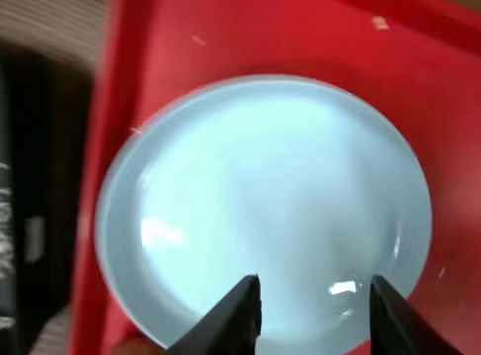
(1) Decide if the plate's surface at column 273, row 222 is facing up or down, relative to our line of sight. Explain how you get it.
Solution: Normal (right, down, forward): [-0.05, 0.29, -0.96]
Result: Down.
